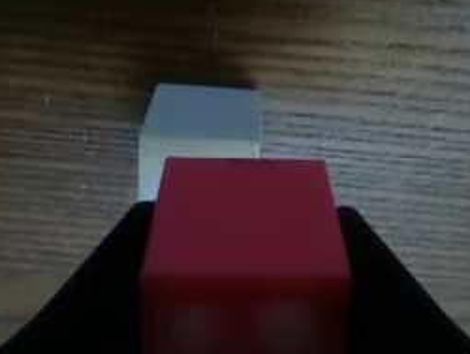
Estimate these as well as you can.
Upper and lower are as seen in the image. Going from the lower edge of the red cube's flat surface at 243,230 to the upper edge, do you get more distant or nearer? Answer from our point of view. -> More distant.
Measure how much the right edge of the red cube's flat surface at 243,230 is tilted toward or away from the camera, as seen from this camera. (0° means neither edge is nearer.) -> Away from the camera by 3°.
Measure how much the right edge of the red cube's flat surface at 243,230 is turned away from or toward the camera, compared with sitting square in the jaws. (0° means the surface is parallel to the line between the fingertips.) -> Away from the camera by 3°.
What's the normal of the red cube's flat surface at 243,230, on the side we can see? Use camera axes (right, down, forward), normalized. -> [0.03, -0.75, -0.66]
